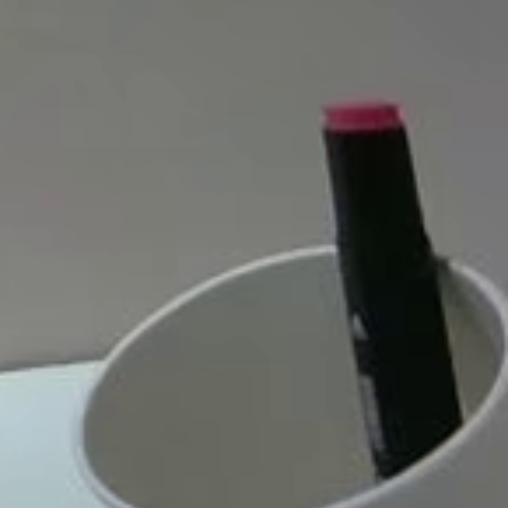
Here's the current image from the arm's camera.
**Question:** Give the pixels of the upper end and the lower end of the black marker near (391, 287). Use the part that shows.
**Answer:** (361, 106) and (425, 482)

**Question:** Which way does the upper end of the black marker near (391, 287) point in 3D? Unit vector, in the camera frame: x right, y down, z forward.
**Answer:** [-0.07, -0.98, -0.16]

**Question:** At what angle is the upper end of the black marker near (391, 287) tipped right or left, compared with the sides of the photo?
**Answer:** 10° left

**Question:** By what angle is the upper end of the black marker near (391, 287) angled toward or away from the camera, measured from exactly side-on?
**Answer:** 11° toward the camera

